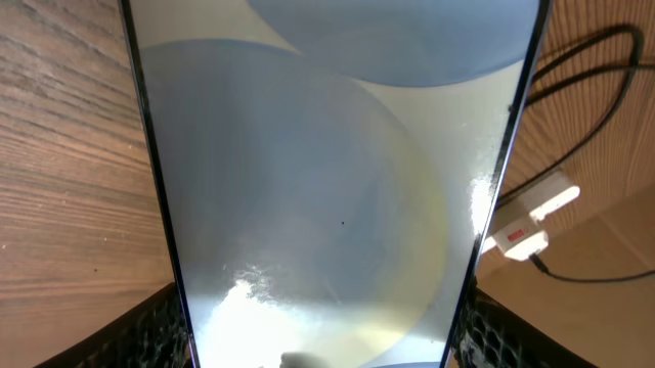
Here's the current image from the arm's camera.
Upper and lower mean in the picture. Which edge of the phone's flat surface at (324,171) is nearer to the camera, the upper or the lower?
The upper edge
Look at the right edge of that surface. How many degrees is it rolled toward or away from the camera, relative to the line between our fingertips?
0 degrees
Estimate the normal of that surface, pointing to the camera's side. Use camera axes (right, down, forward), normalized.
[0.00, 0.40, -0.92]
